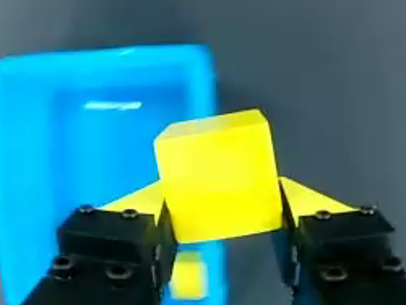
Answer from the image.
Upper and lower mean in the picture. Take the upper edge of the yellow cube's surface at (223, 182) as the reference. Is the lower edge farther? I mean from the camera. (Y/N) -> Y
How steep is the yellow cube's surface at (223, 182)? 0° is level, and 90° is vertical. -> 14 degrees
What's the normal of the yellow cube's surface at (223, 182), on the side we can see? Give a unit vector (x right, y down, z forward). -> (-0.04, 0.24, -0.97)
